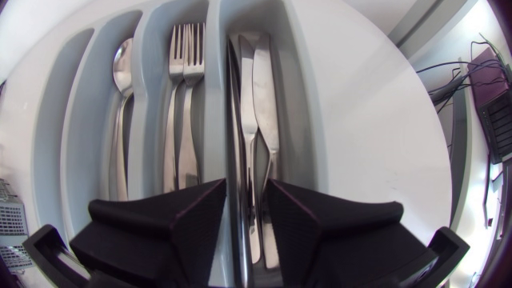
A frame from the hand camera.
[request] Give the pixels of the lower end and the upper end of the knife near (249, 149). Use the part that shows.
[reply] (254, 262) and (244, 35)
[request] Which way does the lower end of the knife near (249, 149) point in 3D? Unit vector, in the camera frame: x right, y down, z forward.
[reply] (0.05, 0.98, -0.19)
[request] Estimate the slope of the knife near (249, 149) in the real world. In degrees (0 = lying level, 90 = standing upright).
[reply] 1 deg
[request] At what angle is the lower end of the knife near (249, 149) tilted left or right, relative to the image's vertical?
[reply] 2 deg right
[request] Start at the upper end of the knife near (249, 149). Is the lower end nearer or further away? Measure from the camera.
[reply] nearer
